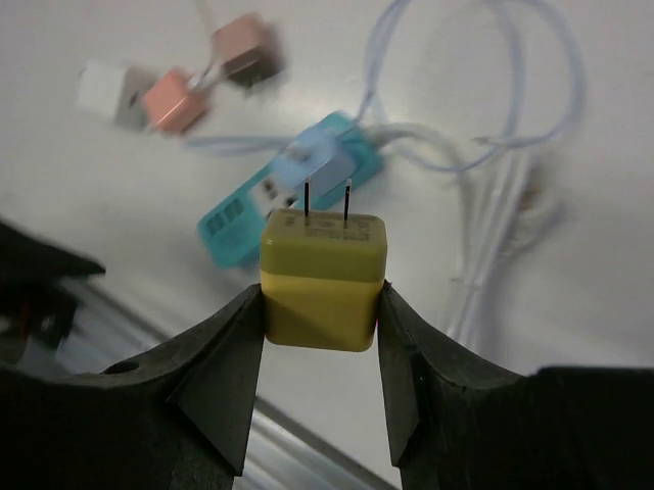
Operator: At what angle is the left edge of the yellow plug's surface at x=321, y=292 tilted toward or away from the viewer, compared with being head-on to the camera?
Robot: Away by 6 degrees
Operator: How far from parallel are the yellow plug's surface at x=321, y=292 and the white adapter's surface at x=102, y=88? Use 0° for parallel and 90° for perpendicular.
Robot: 28 degrees
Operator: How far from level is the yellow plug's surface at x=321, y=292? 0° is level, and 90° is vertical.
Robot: 28 degrees
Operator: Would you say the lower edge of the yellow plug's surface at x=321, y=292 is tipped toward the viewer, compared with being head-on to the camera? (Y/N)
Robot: N
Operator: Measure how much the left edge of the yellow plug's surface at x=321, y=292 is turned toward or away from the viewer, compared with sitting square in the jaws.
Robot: Away by 2 degrees
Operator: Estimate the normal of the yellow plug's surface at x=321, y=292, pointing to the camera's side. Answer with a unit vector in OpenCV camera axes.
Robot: (-0.07, 0.41, -0.91)
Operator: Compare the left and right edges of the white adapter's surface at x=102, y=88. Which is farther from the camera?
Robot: Left
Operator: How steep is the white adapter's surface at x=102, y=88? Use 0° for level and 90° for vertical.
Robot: 1 degree
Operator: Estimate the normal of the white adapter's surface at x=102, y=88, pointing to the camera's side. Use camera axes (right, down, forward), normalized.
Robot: (-0.37, 0.03, -0.93)
